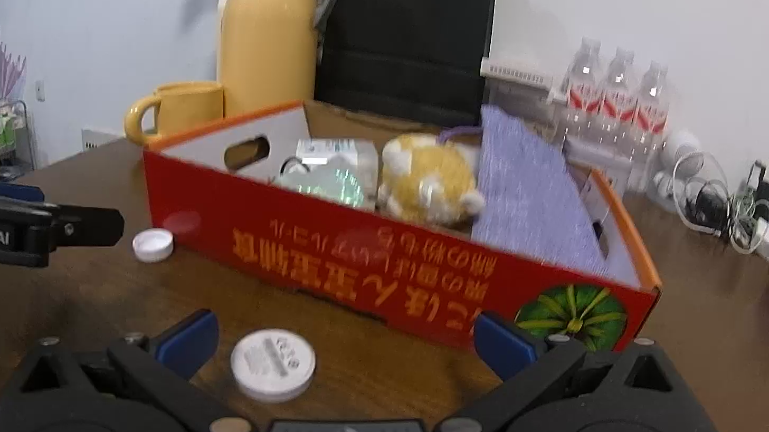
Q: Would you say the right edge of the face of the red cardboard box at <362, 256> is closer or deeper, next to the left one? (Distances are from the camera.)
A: closer
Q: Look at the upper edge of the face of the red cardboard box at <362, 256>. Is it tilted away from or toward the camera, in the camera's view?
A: toward
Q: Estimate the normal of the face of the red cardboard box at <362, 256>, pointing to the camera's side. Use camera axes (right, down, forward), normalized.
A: x=-0.34, y=0.41, z=-0.85
